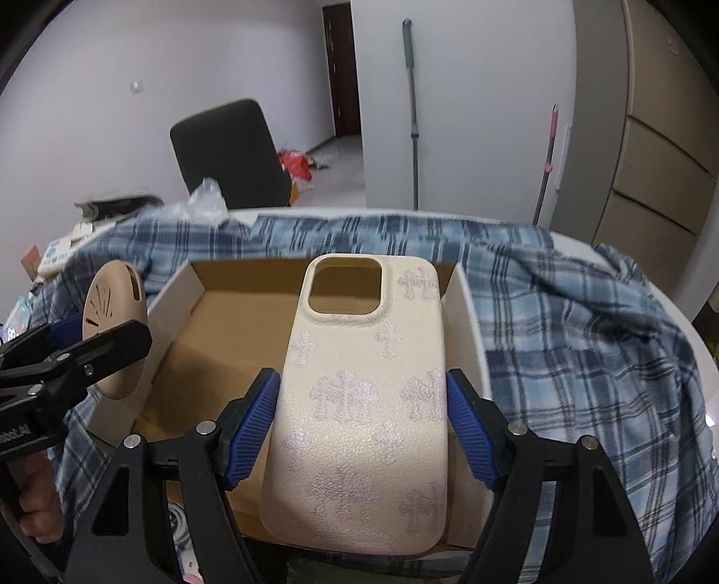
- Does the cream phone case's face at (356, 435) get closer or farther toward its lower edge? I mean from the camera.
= closer
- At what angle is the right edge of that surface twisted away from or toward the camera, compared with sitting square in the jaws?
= toward the camera by 3°
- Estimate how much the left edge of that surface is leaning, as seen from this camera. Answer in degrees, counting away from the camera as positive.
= 3
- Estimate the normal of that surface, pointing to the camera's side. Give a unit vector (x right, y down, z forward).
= x=-0.05, y=-0.64, z=-0.76
